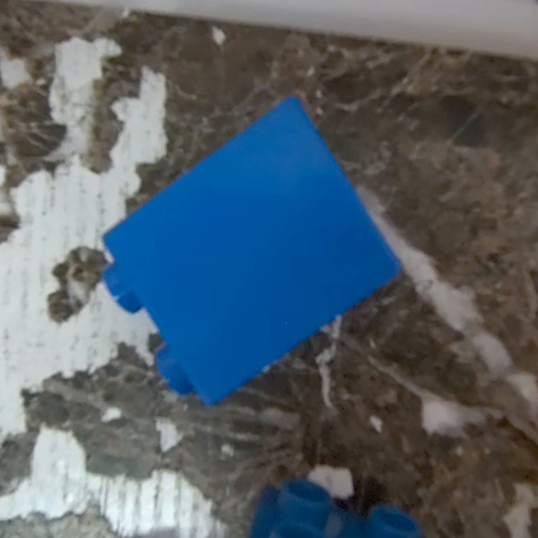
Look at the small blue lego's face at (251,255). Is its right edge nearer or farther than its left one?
Nearer
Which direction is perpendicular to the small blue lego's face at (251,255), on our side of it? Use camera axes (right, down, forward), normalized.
x=-0.13, y=0.06, z=-0.99
